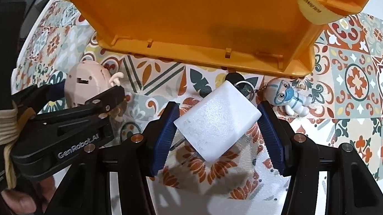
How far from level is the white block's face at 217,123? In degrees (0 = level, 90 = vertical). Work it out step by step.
Normal (right, down, forward): (-0.13, -0.20, -0.97)
Up: (-0.19, -0.21, -0.96)
Result: 4°

